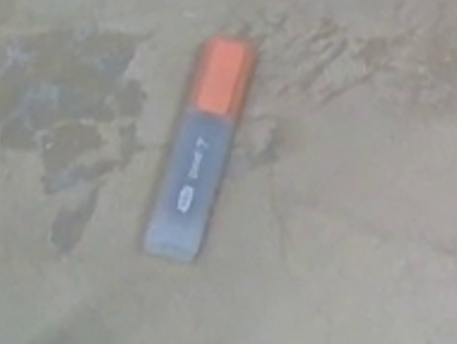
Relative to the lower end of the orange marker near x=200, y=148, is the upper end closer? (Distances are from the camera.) nope
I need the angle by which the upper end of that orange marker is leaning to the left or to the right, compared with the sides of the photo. right by 16 degrees
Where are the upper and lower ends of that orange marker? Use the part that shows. x=232, y=37 and x=168, y=258
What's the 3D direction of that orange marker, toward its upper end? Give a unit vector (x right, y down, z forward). x=0.25, y=-0.91, z=0.34
